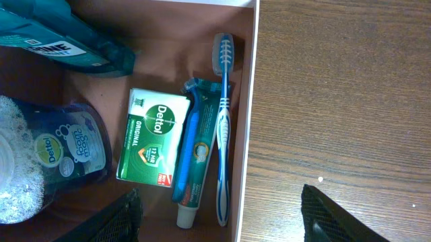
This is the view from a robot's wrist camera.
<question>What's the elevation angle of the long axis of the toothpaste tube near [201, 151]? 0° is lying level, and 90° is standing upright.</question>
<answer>2°</answer>
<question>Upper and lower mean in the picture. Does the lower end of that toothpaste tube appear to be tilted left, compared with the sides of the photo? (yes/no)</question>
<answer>Yes</answer>
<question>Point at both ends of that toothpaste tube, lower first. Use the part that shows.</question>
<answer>[185, 228] and [215, 81]</answer>
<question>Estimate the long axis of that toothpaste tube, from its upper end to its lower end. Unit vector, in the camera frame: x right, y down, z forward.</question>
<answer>(-0.20, 0.98, 0.03)</answer>
